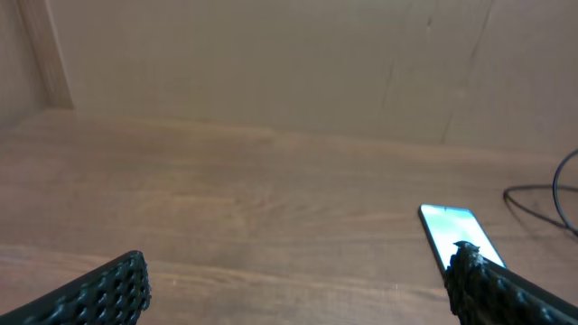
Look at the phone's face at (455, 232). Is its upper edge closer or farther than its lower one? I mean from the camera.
Farther.
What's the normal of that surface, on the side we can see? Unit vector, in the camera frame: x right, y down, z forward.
x=0.05, y=-0.85, z=-0.52
